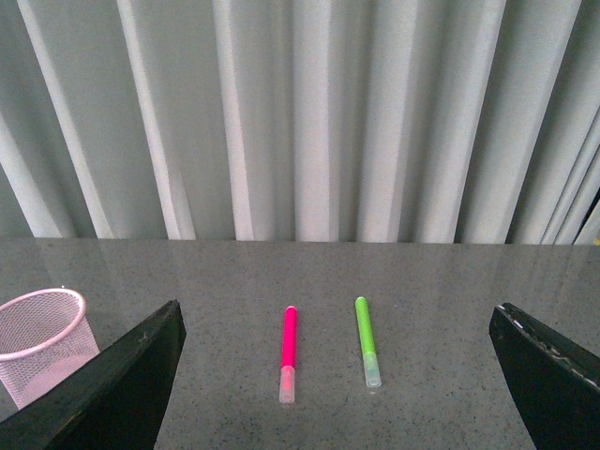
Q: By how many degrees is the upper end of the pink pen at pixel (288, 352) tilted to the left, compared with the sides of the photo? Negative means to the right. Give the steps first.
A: Ends: upper (291, 306); lower (286, 402)
Result: -3
